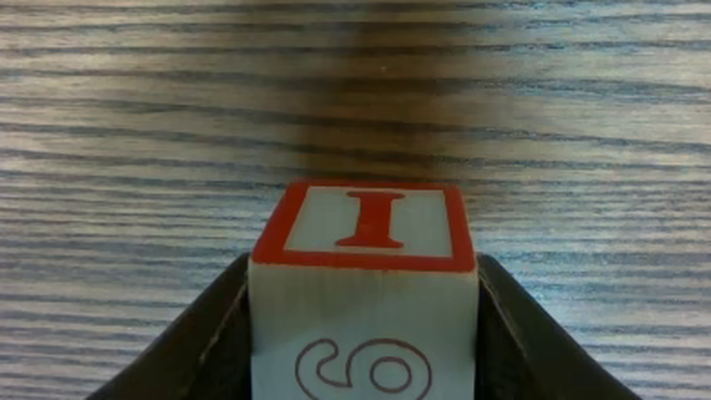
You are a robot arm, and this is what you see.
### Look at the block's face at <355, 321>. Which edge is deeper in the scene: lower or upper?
Lower

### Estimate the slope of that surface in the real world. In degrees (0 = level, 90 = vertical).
2°

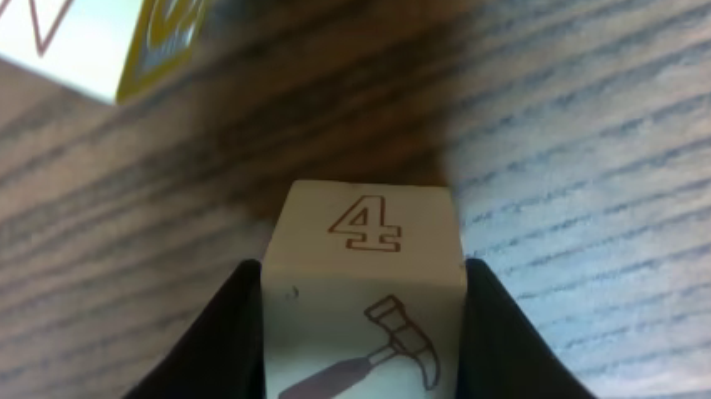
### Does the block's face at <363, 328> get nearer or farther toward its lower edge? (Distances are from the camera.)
Farther

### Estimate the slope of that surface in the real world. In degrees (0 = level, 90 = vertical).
5°

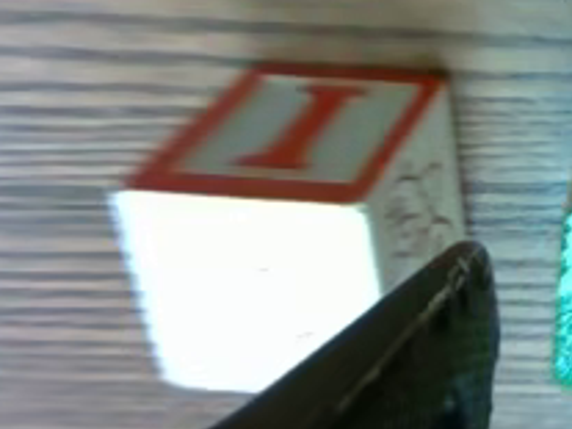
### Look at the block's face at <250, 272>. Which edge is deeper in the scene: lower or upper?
Lower

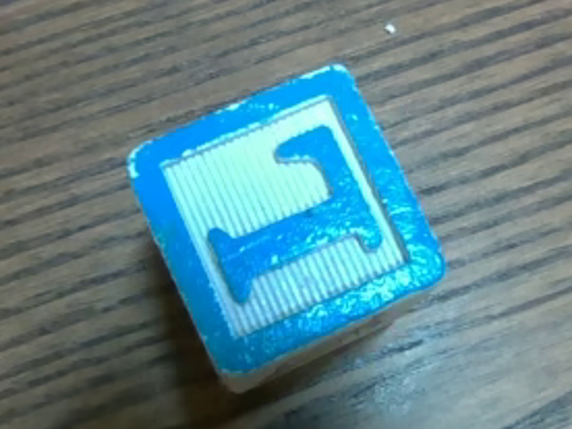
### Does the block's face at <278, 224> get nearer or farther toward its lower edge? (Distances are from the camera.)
Nearer

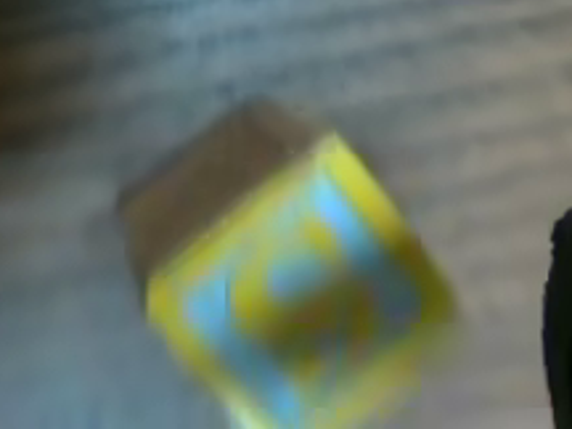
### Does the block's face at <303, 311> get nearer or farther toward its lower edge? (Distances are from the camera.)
Farther

